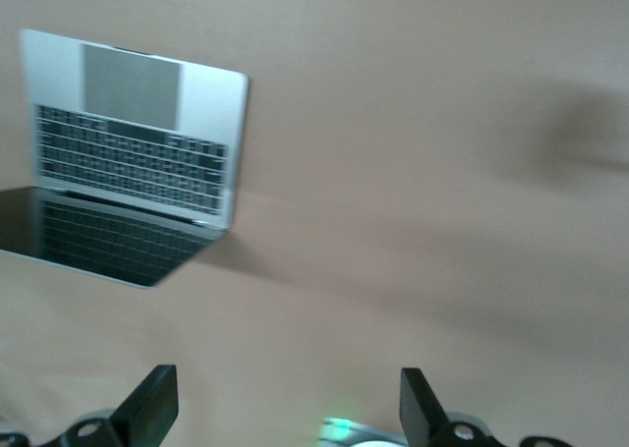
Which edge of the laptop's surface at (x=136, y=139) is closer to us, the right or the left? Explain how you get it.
Normal (right, down, forward): x=-0.14, y=0.28, z=-0.95
Result: the right edge
